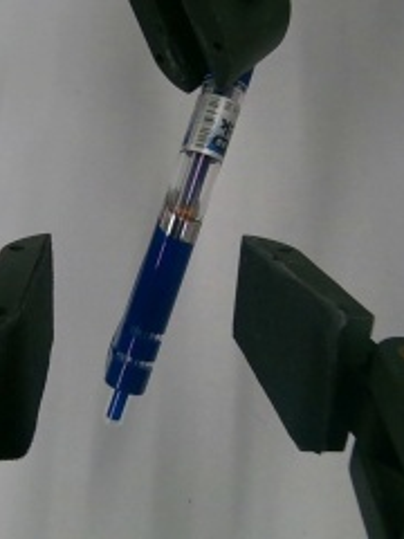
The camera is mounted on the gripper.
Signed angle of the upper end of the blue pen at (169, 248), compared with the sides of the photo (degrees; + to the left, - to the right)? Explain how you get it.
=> Ends: upper (233, 67); lower (109, 419)
Result: -19
